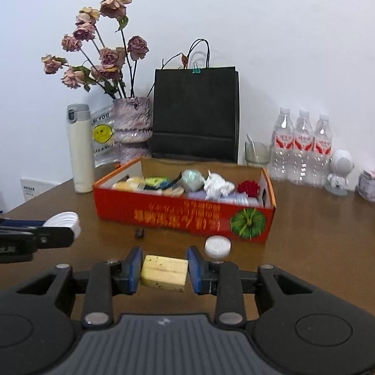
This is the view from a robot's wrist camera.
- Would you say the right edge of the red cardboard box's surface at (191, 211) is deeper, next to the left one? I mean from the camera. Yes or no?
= no
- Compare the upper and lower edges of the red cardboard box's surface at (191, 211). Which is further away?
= the lower edge
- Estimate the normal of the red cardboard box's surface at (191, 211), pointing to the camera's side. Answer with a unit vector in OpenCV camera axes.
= x=-0.23, y=0.38, z=-0.89
